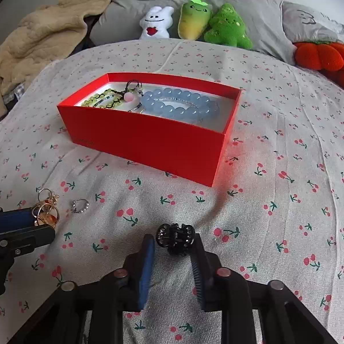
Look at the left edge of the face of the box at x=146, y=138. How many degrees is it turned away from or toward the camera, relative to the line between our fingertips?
away by 24 degrees
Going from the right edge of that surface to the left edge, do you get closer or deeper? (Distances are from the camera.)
deeper
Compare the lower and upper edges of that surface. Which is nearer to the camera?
upper
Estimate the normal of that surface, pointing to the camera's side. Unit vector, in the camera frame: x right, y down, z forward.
x=-0.42, y=0.68, z=-0.60
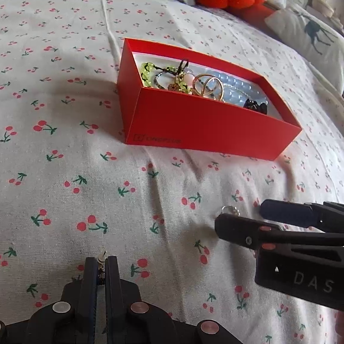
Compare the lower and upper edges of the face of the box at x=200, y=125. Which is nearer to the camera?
upper
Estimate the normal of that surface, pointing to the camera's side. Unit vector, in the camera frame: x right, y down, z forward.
x=0.20, y=0.81, z=-0.56
